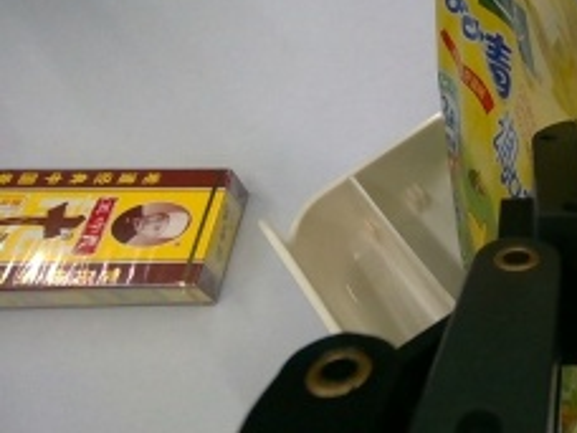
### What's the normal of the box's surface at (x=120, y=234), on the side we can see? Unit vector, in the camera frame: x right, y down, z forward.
[-0.28, -0.46, -0.84]

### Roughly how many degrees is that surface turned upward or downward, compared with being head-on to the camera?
up by 30 deg

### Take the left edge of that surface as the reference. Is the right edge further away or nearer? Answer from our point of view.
nearer

